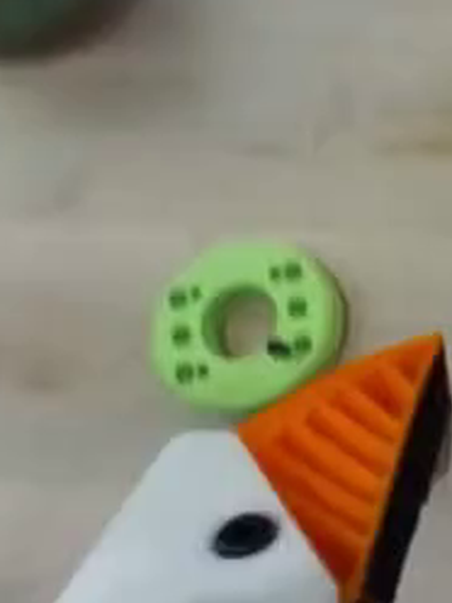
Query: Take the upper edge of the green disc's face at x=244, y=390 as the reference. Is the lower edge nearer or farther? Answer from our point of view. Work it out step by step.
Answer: Normal (right, down, forward): [-0.45, -0.29, -0.85]
Result: nearer
